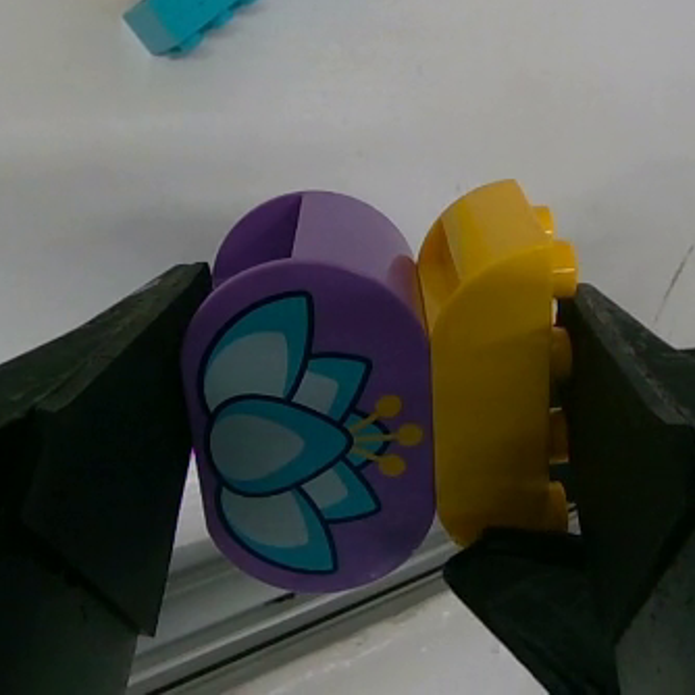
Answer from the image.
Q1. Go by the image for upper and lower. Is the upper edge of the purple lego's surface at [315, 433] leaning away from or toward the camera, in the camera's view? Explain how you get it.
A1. Normal (right, down, forward): x=0.00, y=0.47, z=-0.88
Result: toward

